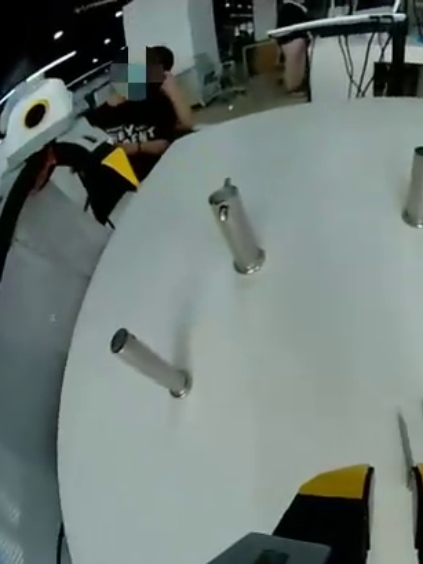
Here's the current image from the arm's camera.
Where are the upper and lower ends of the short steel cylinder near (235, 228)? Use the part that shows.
(218, 183) and (254, 272)
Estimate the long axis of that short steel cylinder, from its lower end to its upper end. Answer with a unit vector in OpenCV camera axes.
x=-0.42, y=-0.61, z=-0.67
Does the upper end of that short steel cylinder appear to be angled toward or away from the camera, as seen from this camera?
Toward the camera.
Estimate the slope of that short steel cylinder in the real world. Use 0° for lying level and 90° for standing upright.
89°.
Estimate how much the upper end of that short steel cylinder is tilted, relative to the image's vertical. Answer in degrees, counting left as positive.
22
